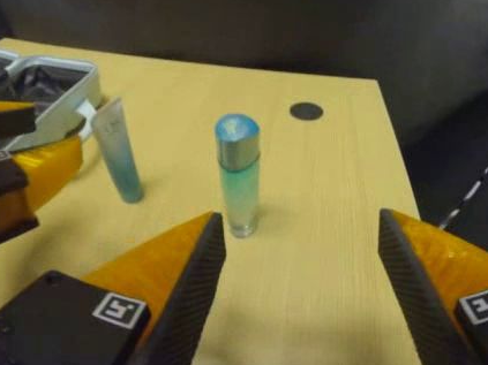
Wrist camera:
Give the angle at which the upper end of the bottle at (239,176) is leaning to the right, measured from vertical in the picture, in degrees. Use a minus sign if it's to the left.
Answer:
-4
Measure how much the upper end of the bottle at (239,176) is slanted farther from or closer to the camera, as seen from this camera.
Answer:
50° closer.
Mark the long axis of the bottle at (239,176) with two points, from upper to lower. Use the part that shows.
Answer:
(236,114) and (244,237)
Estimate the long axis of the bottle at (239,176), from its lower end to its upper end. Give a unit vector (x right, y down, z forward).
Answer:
x=-0.02, y=-0.66, z=-0.75
